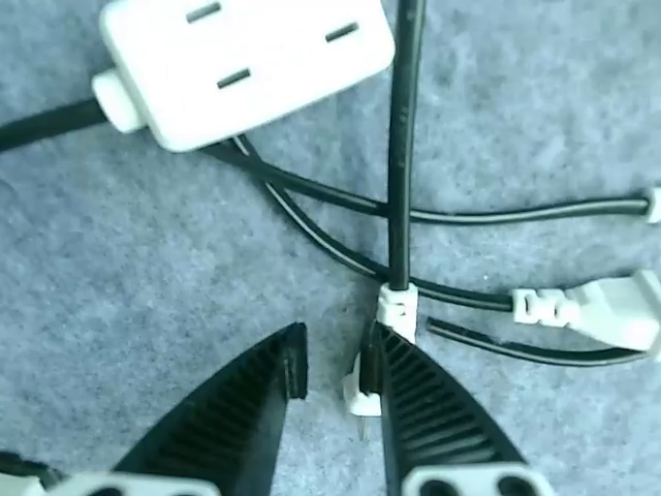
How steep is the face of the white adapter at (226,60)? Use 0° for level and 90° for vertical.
6 deg
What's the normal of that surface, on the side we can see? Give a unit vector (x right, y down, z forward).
x=0.07, y=0.30, z=-0.95
